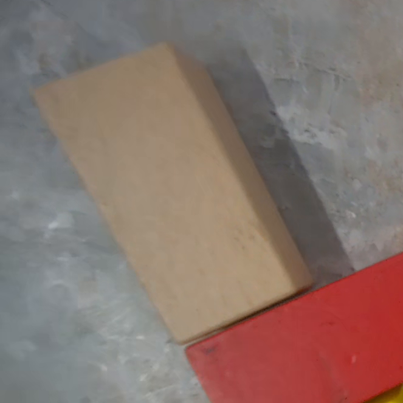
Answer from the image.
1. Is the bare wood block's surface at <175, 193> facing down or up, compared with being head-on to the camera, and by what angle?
3 degrees up
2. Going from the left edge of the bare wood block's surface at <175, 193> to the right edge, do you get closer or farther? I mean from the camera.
closer
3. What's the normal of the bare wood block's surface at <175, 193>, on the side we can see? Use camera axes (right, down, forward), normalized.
[-0.50, -0.03, -0.87]
